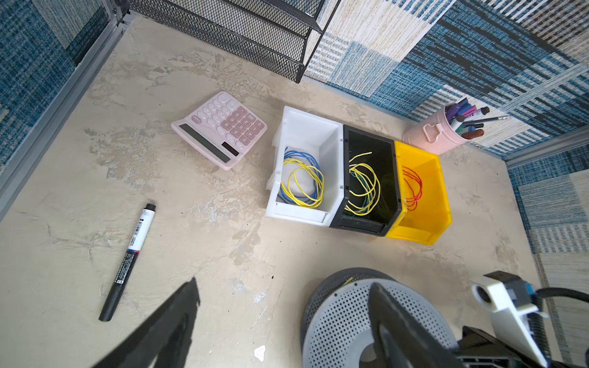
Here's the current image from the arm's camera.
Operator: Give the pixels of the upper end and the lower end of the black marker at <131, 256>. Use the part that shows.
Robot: <152, 204> and <104, 321>
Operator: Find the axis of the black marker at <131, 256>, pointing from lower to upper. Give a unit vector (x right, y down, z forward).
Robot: (0.14, -0.92, 0.37)
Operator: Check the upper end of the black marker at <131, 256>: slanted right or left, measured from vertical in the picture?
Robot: Right
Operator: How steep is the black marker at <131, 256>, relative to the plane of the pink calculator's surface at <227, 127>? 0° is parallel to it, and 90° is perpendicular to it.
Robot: 8 degrees
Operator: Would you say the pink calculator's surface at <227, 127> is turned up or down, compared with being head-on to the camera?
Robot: Up
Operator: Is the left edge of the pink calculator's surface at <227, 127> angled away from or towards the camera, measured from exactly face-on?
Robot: Towards
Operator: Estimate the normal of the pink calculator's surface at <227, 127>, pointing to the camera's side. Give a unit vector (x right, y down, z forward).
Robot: (0.40, -0.42, -0.81)
